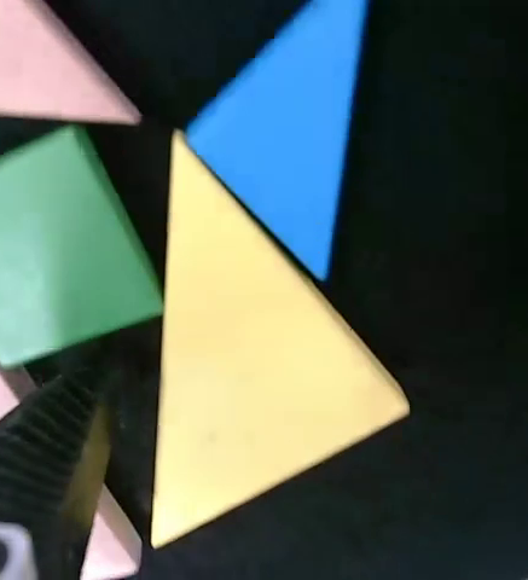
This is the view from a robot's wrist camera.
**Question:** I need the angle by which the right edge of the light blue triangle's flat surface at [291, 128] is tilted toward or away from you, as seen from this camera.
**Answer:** 6 degrees away

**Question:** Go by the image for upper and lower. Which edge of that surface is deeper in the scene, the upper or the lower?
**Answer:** lower

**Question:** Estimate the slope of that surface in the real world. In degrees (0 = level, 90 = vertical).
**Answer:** 4 degrees

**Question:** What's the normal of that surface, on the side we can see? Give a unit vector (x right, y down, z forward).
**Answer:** x=0.05, y=0.53, z=-0.84

